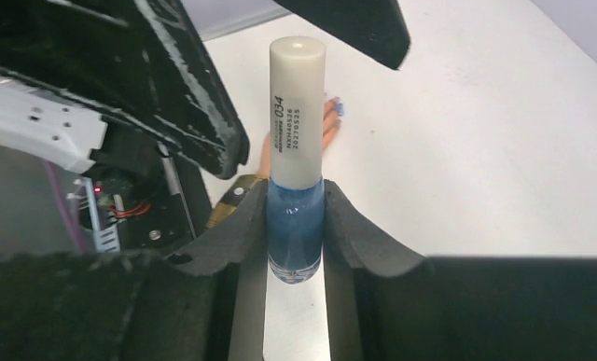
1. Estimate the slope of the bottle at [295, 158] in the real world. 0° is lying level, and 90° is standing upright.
57°
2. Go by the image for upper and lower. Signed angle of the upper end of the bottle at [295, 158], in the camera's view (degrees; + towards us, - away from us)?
36
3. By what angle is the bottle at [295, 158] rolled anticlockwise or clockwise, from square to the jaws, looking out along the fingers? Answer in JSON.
{"direction": "clockwise", "degrees": 1}
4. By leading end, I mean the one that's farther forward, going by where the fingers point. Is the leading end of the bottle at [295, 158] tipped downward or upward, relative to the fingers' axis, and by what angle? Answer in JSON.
{"direction": "up", "degrees": 69}
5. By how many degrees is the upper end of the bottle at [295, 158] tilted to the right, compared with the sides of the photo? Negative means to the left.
1
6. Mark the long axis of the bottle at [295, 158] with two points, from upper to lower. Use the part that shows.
[297, 36] and [294, 283]
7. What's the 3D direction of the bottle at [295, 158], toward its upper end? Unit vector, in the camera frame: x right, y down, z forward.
x=0.01, y=-0.82, z=-0.57
